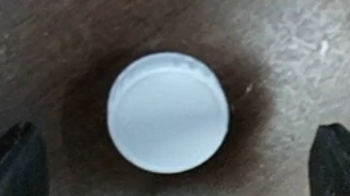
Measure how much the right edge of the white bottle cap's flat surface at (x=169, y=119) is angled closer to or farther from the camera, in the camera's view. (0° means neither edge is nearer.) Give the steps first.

Normal (right, down, forward): x=0.04, y=0.24, z=-0.97
Result: farther by 1°

